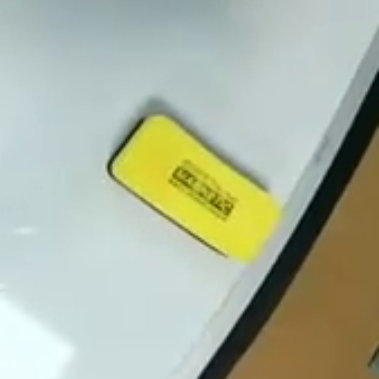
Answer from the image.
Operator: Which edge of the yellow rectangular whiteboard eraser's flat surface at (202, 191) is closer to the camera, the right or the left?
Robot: left
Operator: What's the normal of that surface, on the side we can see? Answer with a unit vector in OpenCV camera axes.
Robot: [0.29, 0.08, -0.96]
